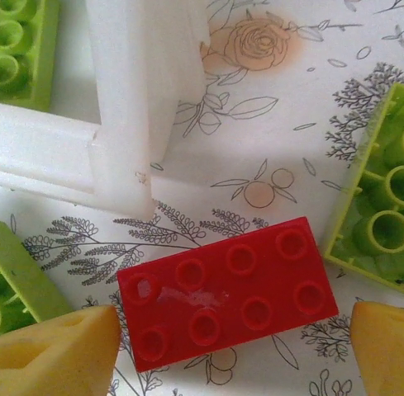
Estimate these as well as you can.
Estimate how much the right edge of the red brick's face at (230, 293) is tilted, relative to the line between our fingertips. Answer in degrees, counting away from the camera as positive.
-1
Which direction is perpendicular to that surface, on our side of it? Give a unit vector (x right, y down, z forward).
(-0.11, -0.14, -0.98)
